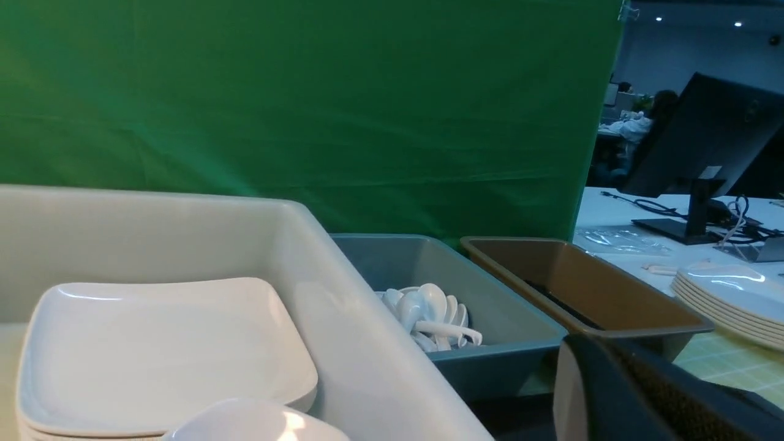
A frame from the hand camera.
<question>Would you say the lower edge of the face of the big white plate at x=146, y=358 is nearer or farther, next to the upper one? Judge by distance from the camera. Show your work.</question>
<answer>Normal (right, down, forward): (0.21, -0.91, -0.35)
Result: nearer</answer>
